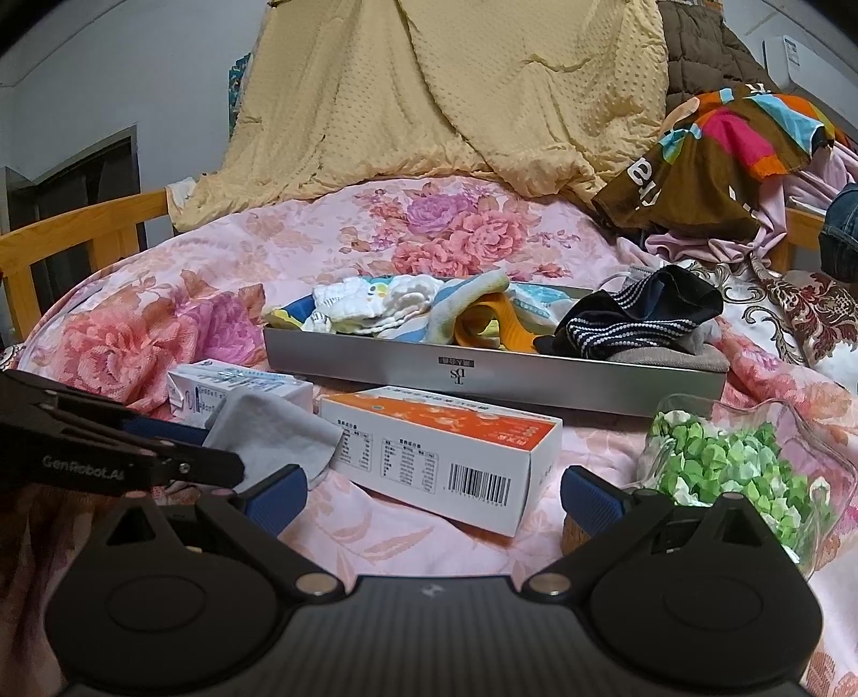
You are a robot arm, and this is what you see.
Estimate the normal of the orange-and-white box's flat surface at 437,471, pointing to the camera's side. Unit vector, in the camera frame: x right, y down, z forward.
x=-0.48, y=-0.01, z=-0.88
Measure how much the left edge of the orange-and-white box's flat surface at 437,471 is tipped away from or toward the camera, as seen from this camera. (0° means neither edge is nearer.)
28 degrees away.
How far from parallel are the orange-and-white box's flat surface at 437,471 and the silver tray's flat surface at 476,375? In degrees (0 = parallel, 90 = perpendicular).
27 degrees.
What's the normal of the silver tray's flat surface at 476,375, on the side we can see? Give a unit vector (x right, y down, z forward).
x=-0.33, y=0.43, z=-0.84
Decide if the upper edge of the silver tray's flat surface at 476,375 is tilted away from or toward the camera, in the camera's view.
Toward.
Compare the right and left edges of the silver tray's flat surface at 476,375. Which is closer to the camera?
Right.
